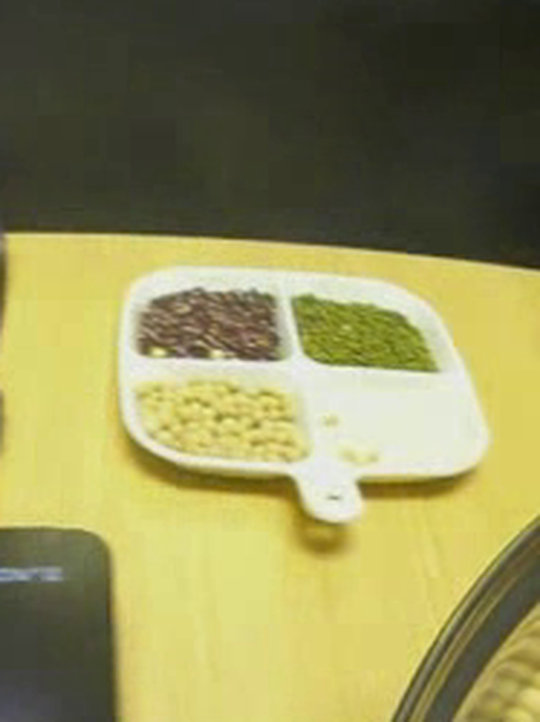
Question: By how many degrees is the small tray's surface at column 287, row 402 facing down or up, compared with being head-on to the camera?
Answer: 51° up

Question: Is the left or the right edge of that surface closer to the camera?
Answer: left

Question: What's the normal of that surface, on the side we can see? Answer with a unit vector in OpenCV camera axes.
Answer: [0.12, -0.80, -0.59]

